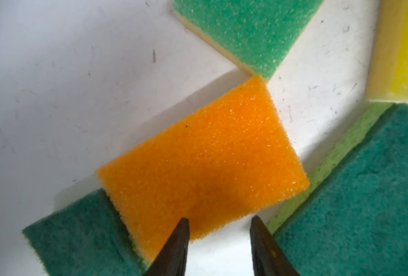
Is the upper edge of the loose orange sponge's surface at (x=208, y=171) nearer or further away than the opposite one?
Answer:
nearer
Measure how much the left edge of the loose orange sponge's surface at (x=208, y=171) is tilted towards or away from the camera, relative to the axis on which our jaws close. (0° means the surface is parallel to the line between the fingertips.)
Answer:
6° away from the camera
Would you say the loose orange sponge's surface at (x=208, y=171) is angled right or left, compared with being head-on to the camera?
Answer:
left
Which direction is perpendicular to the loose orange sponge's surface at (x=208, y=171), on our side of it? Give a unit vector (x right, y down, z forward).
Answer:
[-0.19, 0.10, -0.98]
